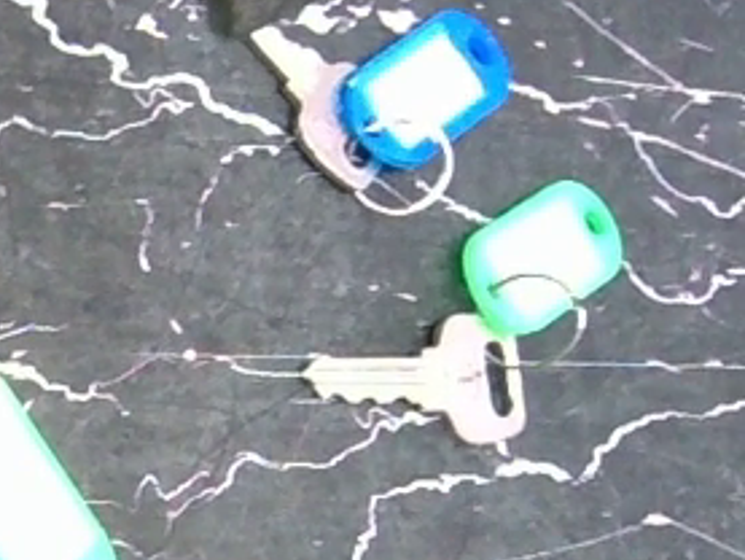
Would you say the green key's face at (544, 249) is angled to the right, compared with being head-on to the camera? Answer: Yes.
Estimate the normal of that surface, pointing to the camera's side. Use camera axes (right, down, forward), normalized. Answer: [0.75, -0.34, -0.57]
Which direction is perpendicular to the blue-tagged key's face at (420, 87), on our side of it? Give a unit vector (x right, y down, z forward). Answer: [0.75, -0.31, -0.58]
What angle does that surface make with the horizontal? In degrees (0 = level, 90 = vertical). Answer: 2 degrees.
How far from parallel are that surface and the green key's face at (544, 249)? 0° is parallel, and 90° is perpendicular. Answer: 2 degrees.
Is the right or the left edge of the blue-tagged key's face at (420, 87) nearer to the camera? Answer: The left edge.
